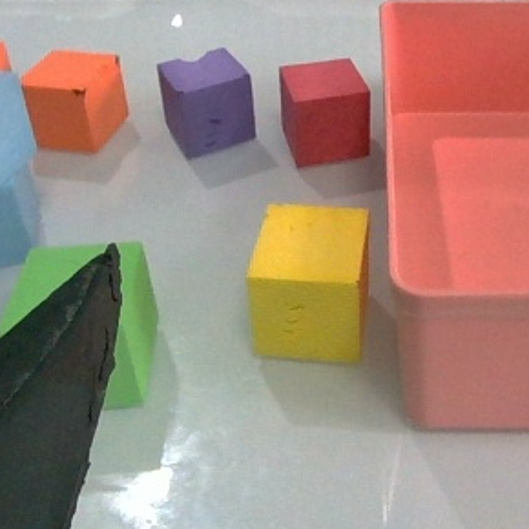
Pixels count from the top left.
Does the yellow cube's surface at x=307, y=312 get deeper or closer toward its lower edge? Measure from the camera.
deeper
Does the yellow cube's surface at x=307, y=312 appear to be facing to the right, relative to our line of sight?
no
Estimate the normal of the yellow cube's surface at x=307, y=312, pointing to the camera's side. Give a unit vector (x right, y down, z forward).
(-0.21, 0.67, -0.71)
